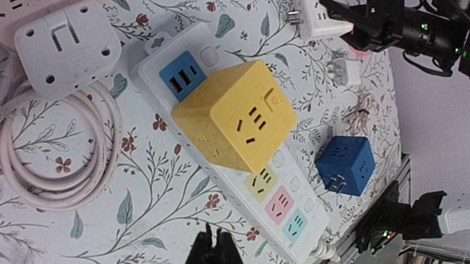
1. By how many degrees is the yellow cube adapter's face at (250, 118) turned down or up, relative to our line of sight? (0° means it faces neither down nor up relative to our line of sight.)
0 deg
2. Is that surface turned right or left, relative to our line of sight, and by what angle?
39 deg right
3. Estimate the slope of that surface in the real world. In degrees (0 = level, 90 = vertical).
1 deg
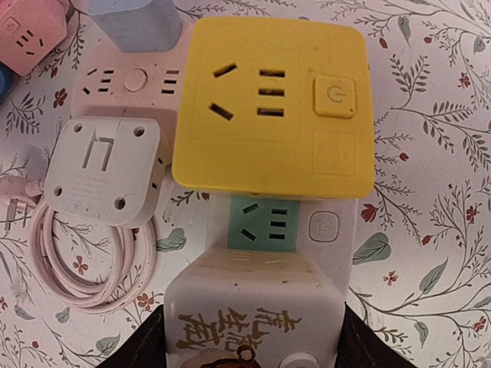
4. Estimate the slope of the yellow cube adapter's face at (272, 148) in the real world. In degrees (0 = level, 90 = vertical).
1 deg
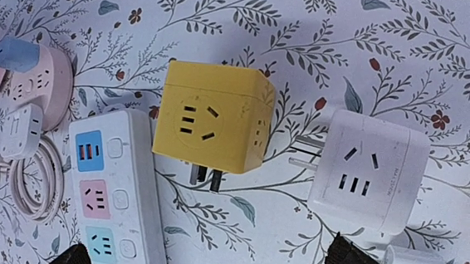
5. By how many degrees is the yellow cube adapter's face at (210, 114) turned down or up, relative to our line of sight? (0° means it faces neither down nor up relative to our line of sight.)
5 deg up
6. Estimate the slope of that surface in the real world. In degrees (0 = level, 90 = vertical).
1 deg
